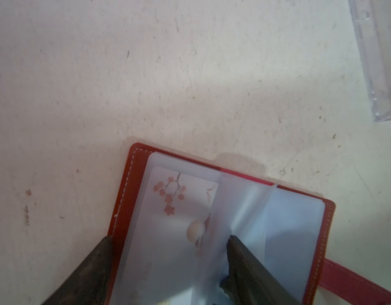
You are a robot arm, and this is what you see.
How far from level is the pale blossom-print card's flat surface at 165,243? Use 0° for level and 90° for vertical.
1°
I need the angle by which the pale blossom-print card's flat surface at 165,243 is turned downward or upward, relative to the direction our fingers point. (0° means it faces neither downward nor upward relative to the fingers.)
23° upward
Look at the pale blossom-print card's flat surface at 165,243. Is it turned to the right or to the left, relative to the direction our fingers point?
to the right
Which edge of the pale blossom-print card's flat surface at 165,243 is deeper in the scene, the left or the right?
the right edge
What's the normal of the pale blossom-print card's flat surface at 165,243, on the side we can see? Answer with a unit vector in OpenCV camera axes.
[0.39, 0.06, -0.92]
